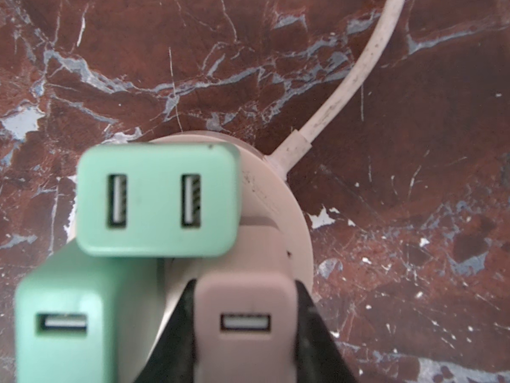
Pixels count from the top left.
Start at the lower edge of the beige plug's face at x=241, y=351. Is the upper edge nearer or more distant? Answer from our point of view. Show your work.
Normal (right, down, forward): [0.04, 0.24, -0.97]
Result: Nearer
